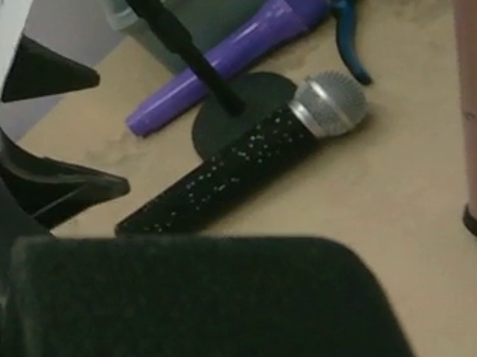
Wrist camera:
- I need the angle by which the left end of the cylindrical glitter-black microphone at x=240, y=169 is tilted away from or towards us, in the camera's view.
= away from us by 9°
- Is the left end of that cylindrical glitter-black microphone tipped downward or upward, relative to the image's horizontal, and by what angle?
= downward by 33°
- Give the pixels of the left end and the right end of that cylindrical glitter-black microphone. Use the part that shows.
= x=124, y=244 and x=363, y=89
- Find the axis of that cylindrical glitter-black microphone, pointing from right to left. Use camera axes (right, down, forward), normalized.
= (-0.81, 0.56, 0.17)
